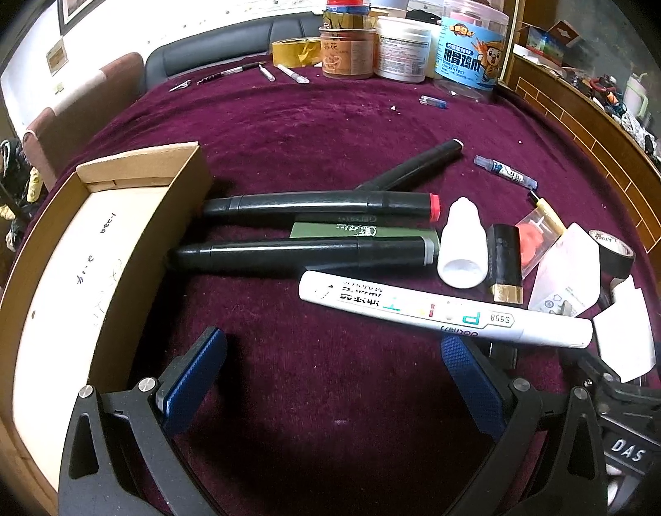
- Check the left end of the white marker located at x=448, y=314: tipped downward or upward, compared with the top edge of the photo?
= Up
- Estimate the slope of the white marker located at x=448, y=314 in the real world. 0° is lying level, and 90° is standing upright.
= 11 degrees
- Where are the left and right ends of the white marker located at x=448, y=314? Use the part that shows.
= x=299, y=283 and x=592, y=335
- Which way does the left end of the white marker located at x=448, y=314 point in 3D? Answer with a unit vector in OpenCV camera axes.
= x=-0.93, y=-0.17, z=0.34
